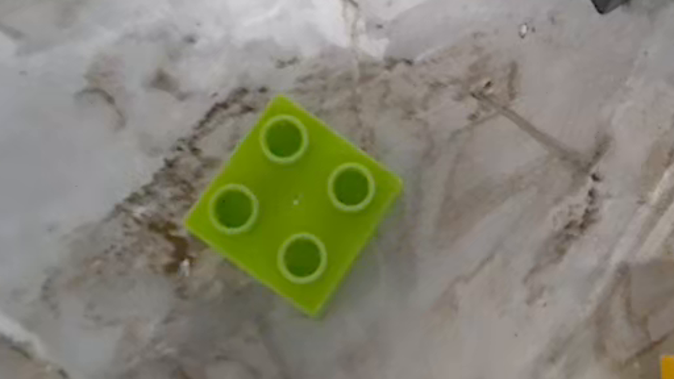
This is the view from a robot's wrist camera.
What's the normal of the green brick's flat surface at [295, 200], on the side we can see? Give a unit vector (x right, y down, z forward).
[-0.01, -0.15, -0.99]

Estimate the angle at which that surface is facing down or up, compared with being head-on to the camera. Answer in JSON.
{"direction": "up", "degrees": 8}

